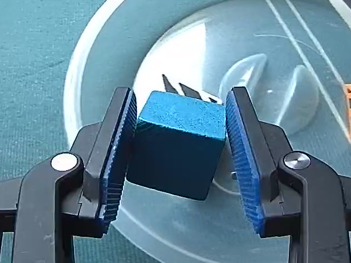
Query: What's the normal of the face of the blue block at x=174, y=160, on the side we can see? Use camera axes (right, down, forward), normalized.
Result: [-0.15, 0.54, -0.83]
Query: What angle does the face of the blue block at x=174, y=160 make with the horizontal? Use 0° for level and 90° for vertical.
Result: 58°
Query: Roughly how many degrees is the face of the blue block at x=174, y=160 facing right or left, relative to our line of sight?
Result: left by 11°
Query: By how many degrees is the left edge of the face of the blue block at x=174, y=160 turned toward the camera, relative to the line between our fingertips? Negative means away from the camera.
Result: -7
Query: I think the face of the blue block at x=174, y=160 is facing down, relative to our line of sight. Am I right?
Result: yes
